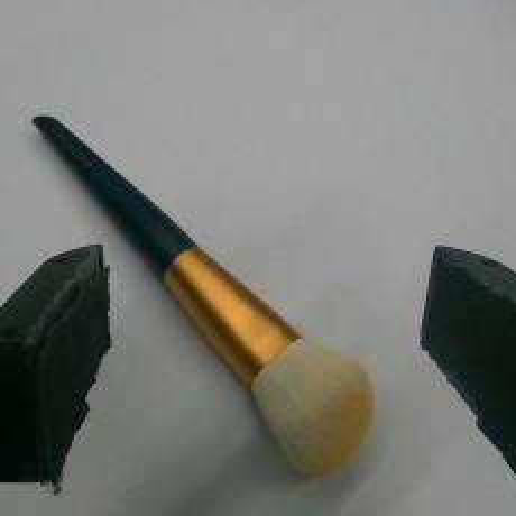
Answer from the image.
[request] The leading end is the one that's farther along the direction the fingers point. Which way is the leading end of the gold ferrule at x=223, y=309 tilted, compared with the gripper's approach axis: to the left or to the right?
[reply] to the left
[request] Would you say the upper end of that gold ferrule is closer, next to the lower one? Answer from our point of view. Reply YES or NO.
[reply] NO
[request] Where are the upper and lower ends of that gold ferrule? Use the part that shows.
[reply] x=176, y=258 and x=272, y=362
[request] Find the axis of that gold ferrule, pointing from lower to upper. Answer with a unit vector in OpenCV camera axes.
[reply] (-0.66, -0.64, 0.39)
